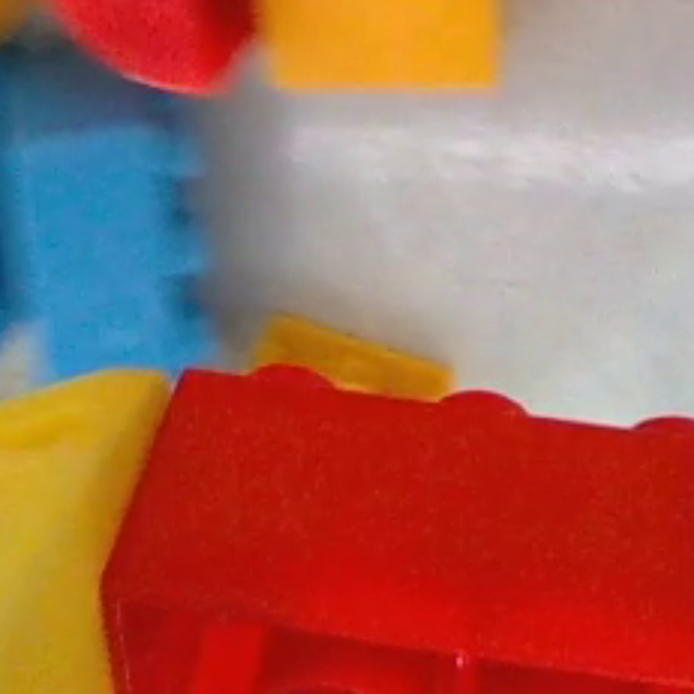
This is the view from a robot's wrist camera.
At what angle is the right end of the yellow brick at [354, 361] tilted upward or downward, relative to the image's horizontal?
18 degrees downward.
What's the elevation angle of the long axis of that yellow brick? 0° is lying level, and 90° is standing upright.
2 degrees.
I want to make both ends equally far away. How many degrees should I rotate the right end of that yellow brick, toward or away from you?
Turn it 1 degree toward me.
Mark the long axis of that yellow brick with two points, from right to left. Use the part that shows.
[448, 390] and [260, 331]
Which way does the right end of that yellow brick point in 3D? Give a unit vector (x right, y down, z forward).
(0.95, 0.30, 0.00)
